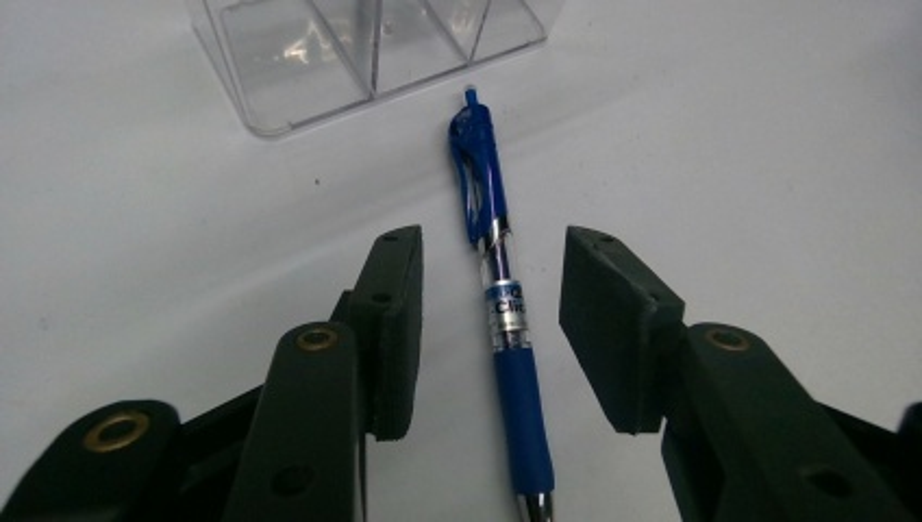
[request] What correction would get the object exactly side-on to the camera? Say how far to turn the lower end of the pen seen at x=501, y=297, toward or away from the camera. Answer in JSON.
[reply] {"turn": "away", "degrees": 16}
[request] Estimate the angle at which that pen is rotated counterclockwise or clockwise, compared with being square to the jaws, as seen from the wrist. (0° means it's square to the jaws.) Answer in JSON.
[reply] {"direction": "counterclockwise", "degrees": 10}
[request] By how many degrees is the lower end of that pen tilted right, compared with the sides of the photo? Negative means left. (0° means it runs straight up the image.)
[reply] 10
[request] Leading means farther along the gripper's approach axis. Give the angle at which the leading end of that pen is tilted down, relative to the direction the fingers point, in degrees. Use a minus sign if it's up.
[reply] -54
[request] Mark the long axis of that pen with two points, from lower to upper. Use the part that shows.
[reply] x=540, y=521 and x=465, y=88
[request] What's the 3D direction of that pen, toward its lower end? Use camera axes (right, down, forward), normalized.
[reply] (0.14, 0.94, -0.31)
